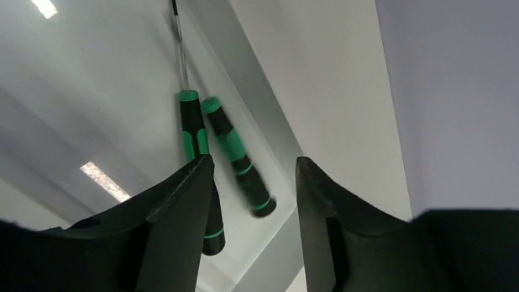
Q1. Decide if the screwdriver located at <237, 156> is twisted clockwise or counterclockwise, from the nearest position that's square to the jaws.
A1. counterclockwise

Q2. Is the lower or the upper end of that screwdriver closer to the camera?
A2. upper

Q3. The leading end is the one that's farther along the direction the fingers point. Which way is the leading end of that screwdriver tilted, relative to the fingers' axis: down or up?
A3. up

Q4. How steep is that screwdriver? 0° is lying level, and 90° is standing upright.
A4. 8 degrees

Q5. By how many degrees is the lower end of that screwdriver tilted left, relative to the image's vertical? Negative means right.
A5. -26

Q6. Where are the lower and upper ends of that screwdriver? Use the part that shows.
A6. <266, 215> and <208, 97>

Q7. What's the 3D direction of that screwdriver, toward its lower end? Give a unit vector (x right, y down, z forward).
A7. x=0.35, y=0.79, z=0.51

